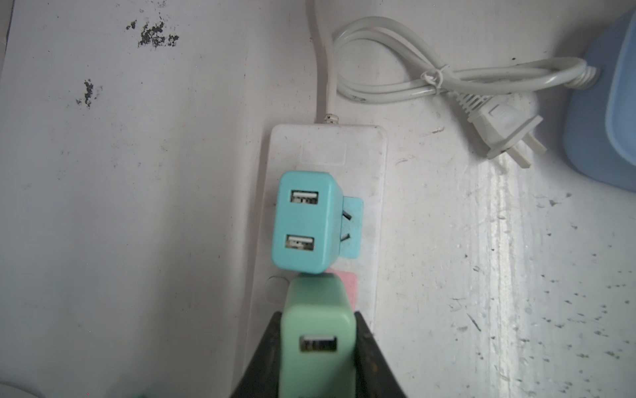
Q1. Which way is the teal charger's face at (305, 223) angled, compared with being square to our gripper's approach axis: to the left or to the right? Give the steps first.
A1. Normal (right, down, forward): x=-0.15, y=-0.10, z=-0.98
Fingers: x=-0.02, y=-0.47, z=0.88
Result: Left.

